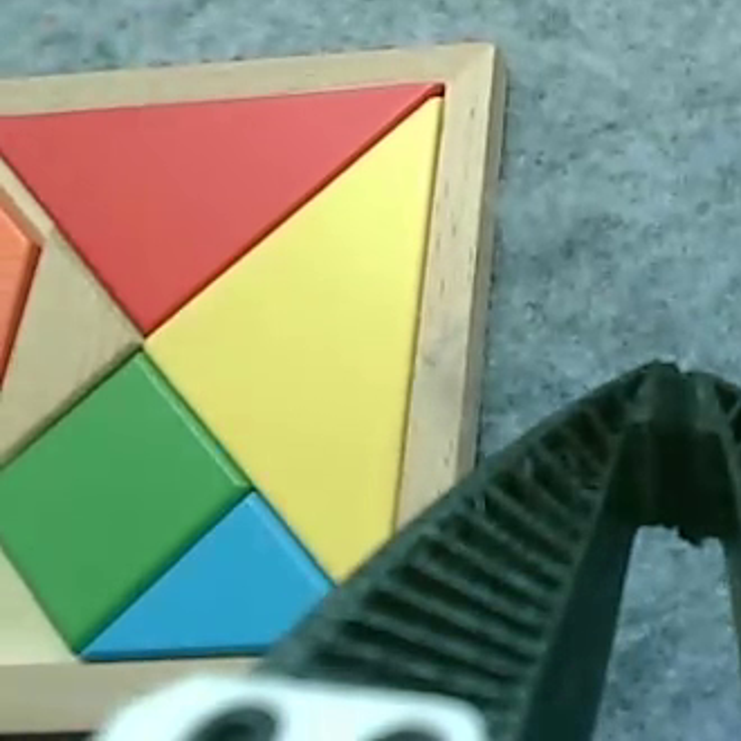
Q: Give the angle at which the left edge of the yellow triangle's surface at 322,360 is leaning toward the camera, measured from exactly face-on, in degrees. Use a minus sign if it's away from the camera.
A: -26
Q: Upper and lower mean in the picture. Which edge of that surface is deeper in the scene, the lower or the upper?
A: The upper edge
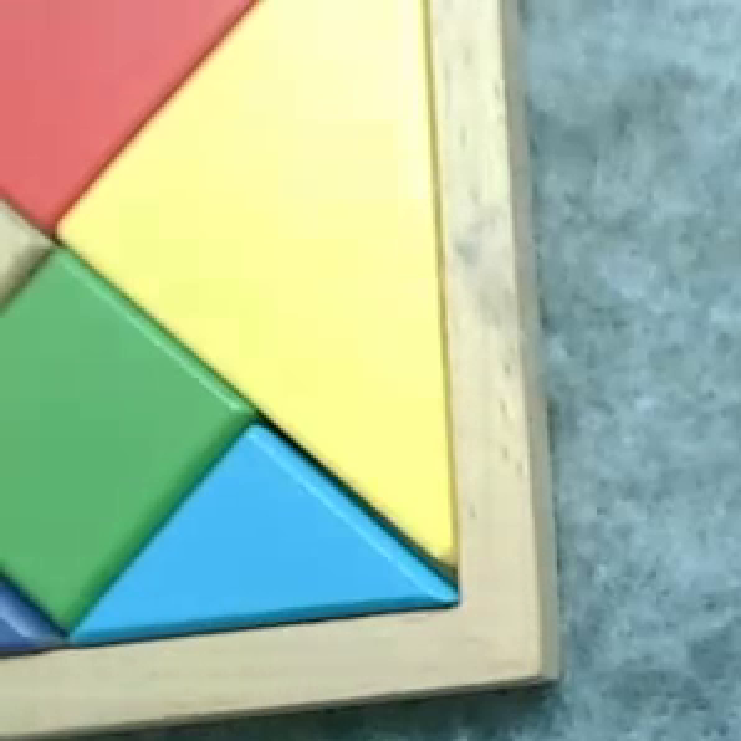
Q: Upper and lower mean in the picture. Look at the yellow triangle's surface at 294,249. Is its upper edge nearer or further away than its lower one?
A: Further away
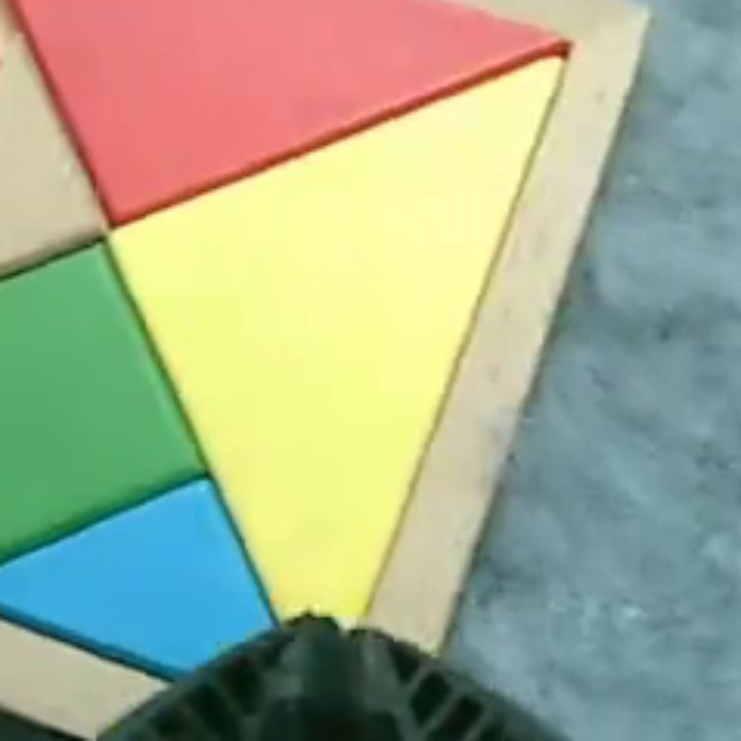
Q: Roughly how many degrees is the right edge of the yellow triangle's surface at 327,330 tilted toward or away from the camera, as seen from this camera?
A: 3° toward the camera
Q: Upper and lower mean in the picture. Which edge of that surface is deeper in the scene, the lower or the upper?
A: The upper edge
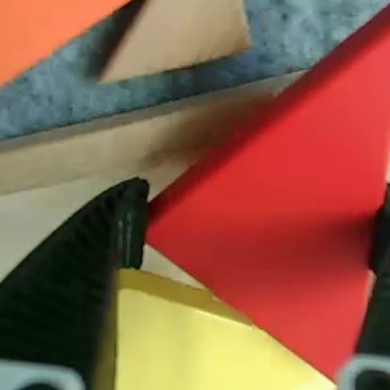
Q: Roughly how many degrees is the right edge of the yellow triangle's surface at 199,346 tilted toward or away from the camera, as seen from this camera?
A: 9° away from the camera
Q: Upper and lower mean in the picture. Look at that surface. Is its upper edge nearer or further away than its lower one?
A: Nearer
